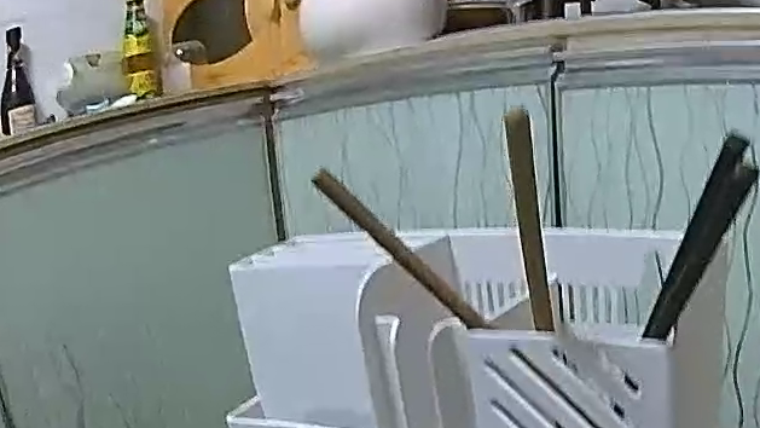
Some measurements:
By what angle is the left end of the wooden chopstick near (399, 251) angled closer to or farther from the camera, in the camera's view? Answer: 10 deg closer.
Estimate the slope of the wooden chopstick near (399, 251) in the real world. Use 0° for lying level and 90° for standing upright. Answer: 51 deg.
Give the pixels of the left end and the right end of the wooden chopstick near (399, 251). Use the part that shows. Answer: (315, 173) and (484, 330)
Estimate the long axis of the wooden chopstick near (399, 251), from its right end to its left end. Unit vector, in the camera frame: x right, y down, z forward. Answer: [-0.72, -0.68, -0.12]
